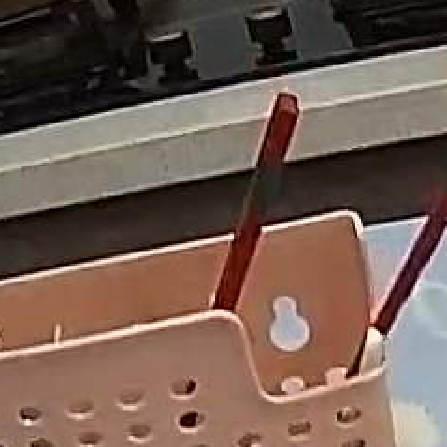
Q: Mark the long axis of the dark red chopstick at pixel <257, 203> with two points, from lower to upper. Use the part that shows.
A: <222, 312> and <292, 94>
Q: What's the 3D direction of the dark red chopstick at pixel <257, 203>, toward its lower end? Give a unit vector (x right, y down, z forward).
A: x=-0.27, y=0.86, z=0.43
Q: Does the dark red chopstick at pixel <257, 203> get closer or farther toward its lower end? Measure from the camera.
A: Farther
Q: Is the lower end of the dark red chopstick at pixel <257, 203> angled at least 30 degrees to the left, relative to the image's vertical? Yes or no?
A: No
